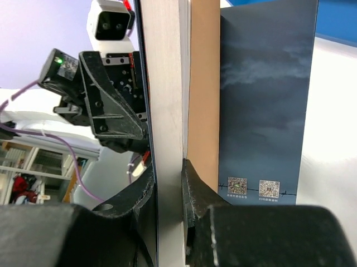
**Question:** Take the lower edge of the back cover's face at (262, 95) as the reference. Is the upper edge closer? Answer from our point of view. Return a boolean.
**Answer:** true

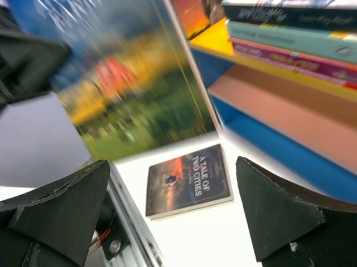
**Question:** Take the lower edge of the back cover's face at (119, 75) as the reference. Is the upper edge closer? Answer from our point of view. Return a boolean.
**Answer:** true

